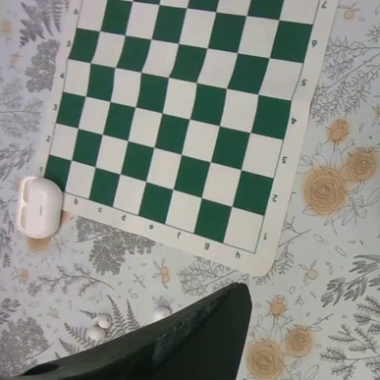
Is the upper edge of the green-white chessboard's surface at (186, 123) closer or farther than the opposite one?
farther
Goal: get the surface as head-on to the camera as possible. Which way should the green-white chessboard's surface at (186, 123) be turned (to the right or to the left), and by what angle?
turn it 41 degrees to the right
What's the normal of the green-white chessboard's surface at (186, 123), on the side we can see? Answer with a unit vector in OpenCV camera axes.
x=-0.64, y=-0.11, z=-0.76
